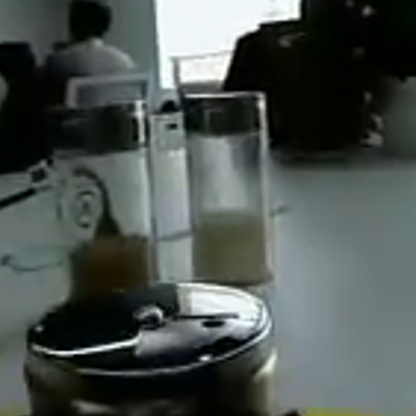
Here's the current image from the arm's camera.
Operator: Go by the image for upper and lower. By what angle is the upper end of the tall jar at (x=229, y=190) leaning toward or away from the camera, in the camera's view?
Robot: 11 degrees toward
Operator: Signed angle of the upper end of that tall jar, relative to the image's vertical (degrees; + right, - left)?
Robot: -2
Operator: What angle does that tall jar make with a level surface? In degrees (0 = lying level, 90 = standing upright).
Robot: 88 degrees
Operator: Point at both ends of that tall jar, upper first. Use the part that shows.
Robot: (x=225, y=93) and (x=232, y=286)
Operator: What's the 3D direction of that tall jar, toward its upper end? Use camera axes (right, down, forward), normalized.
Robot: (-0.04, -0.98, -0.21)
